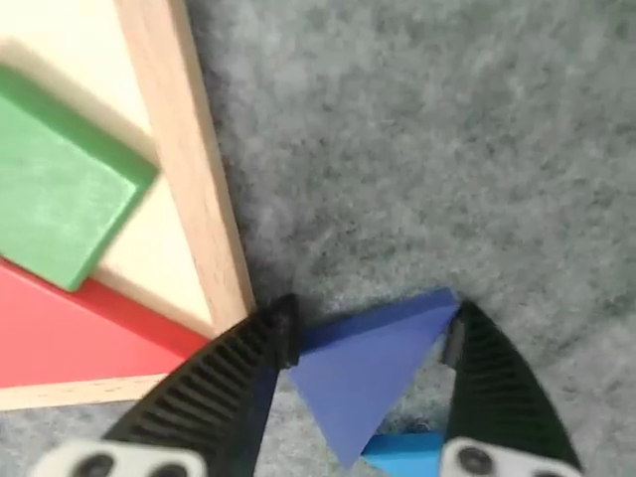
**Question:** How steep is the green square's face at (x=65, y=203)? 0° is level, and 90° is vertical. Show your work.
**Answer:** Normal (right, down, forward): (0.00, 0.52, -0.85)
Up: (-0.03, 0.53, -0.85)
Result: 2 degrees

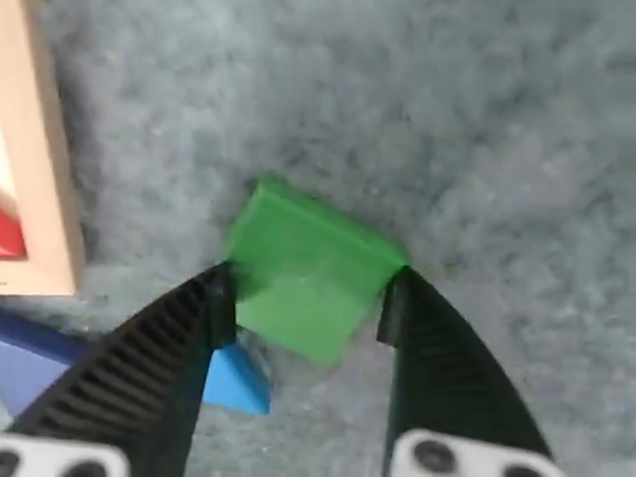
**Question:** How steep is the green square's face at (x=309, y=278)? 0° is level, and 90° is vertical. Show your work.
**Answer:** Normal (right, down, forward): (0.02, 0.51, -0.86)
Up: (0.06, 0.52, -0.85)
Result: 2 degrees

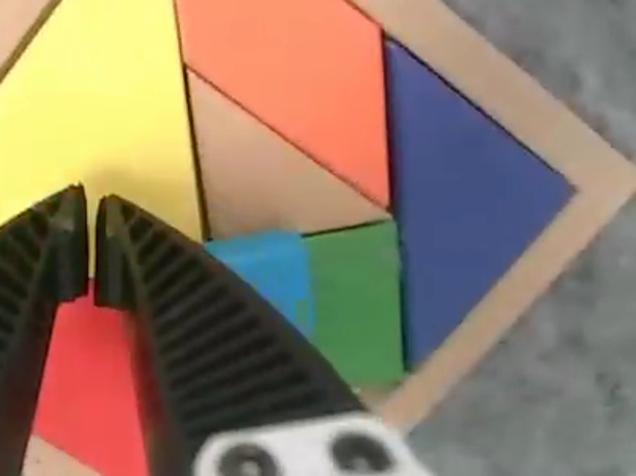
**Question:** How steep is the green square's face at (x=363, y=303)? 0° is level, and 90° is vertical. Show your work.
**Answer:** Normal (right, down, forward): (0.36, 0.41, -0.84)
Up: (0.32, 0.40, -0.86)
Result: 3 degrees

